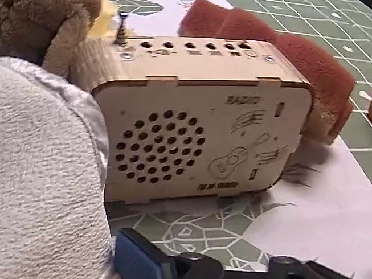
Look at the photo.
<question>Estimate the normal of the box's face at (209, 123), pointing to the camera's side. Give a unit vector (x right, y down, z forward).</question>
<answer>[0.32, 0.62, -0.71]</answer>
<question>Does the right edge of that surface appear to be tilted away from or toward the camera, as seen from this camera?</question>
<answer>away</answer>
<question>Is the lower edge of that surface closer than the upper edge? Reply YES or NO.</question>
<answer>NO</answer>
